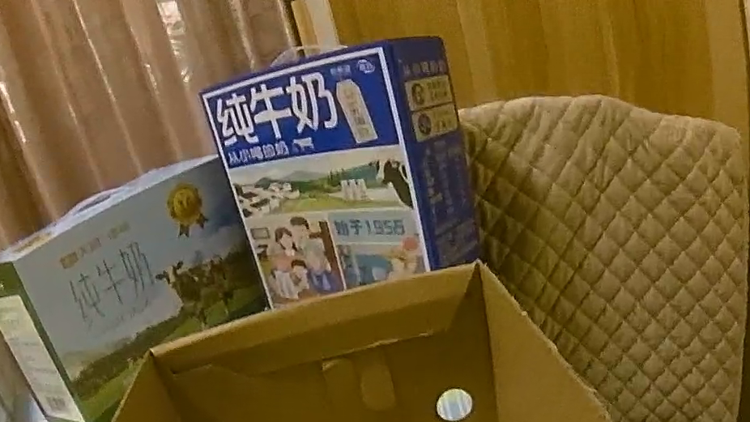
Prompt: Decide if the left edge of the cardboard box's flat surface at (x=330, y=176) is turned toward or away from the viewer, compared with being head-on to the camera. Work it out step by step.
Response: Normal (right, down, forward): x=-0.53, y=0.31, z=-0.79
Result: Away from the viewer.

